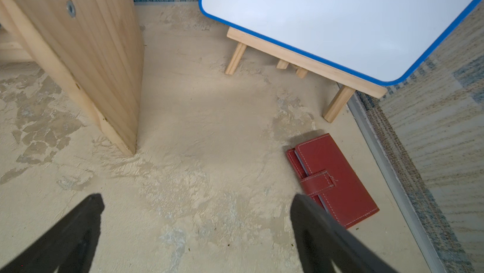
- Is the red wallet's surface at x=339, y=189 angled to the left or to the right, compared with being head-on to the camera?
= to the right
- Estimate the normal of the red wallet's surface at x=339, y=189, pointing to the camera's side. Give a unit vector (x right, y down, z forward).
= [0.28, -0.36, -0.89]
